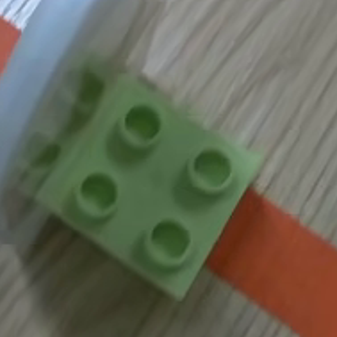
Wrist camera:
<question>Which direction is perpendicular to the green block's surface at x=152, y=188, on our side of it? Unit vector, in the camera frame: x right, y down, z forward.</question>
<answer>(0.03, -0.04, -1.00)</answer>
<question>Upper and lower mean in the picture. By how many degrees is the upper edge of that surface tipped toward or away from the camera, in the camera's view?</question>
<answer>Away by 1 deg</answer>
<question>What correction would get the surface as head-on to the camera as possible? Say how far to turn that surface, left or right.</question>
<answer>Turn it left by 1 deg</answer>
